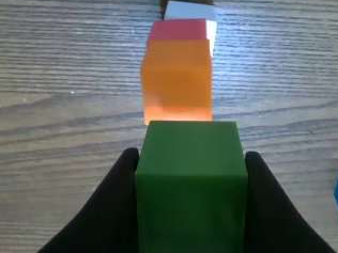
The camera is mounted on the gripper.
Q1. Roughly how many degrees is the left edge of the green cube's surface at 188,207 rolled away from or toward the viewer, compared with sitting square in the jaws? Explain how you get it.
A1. Normal (right, down, forward): x=-0.06, y=0.38, z=-0.92
Line between the fingertips: x=1.00, y=0.03, z=-0.05
Result: 0°

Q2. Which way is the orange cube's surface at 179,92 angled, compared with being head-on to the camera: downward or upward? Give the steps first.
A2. Normal (right, down, forward): x=-0.12, y=0.51, z=-0.85
Result: Down

